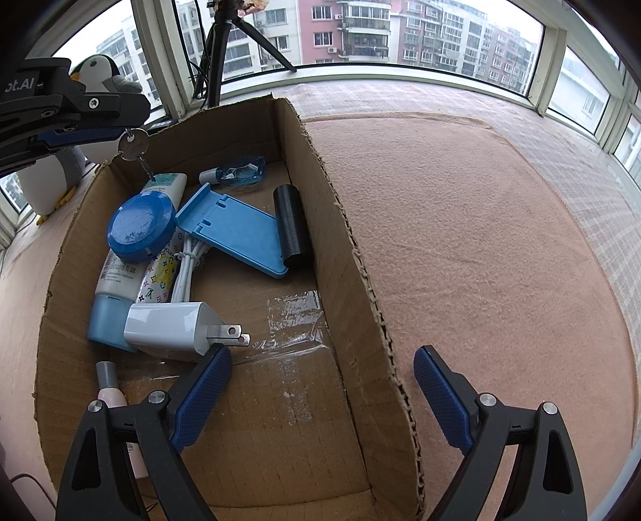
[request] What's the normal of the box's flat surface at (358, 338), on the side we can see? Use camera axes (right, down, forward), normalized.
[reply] [-0.97, 0.13, -0.22]
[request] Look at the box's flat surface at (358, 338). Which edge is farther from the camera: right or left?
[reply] Left
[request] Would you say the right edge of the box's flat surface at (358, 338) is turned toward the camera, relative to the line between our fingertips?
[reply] Yes
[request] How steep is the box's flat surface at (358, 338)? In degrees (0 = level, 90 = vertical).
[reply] 81 degrees
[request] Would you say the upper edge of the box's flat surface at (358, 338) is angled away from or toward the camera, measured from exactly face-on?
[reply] Toward
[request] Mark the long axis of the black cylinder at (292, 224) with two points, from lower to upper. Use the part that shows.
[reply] (299, 265) and (284, 184)
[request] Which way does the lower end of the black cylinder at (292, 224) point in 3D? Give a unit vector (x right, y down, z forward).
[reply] [0.21, 0.89, -0.41]
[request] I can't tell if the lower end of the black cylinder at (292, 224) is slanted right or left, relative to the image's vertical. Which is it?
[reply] Right
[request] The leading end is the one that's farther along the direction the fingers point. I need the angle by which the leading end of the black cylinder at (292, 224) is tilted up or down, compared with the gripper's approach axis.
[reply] 55 degrees up
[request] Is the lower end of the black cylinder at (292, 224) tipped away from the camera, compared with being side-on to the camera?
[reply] No
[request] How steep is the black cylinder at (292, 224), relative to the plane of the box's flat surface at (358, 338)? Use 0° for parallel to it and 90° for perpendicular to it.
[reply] 0 degrees
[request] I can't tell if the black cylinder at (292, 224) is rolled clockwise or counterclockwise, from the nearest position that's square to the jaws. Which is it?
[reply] Counterclockwise
